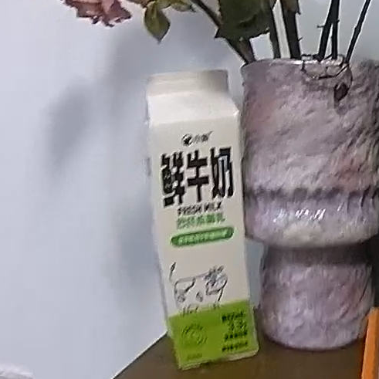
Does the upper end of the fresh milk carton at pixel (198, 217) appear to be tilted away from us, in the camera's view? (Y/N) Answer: N
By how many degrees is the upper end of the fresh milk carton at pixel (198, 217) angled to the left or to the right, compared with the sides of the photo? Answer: 5° left
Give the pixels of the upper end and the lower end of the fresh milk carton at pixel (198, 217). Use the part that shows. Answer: (191, 71) and (217, 362)
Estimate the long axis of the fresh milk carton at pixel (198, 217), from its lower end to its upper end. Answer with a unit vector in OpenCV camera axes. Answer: x=-0.09, y=-0.99, z=-0.12
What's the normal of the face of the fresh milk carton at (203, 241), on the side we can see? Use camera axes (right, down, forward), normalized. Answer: x=0.13, y=0.12, z=-0.98
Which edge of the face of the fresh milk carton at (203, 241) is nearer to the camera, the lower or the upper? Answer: Upper
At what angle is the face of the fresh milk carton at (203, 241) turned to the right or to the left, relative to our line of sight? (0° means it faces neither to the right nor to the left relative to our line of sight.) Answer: 9° right
